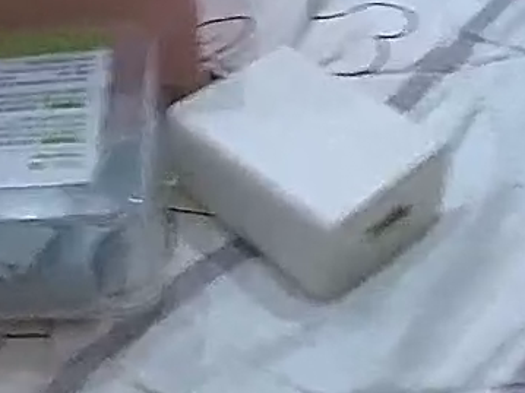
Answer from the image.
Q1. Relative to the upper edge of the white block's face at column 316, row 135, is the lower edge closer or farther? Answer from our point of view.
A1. closer

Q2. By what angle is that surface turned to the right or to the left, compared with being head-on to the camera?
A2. right by 3°

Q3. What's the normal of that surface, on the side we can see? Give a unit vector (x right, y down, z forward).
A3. (0.00, -0.70, -0.71)

